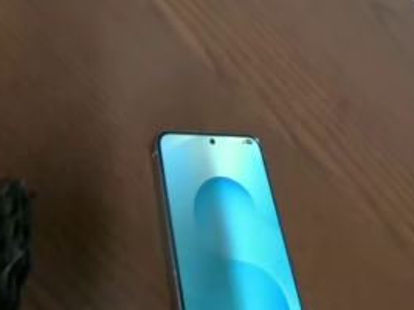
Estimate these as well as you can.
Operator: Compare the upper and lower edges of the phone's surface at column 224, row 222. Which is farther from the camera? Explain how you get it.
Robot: Normal (right, down, forward): x=0.51, y=-0.39, z=-0.76
Result: The upper edge.
